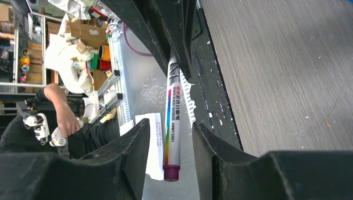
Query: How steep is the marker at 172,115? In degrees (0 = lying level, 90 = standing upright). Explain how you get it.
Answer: Ends: upper 174,51; lower 170,181
Axis, lower to upper (right, down, forward): x=0.01, y=-0.87, z=0.49
Up: x=-0.75, y=-0.03, z=-0.66
Result: 18 degrees
